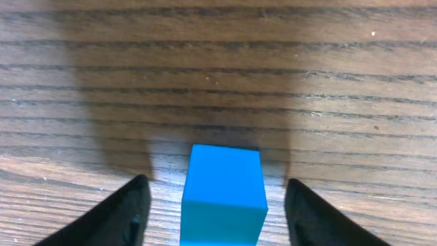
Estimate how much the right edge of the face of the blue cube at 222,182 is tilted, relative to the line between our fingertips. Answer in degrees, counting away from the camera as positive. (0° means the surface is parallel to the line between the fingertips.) 6
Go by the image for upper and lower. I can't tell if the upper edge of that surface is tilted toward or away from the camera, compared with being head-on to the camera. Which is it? away
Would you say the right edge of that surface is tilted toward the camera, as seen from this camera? no
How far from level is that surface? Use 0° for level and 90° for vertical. 86 deg
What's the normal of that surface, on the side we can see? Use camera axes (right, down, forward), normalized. [0.13, -0.79, -0.59]
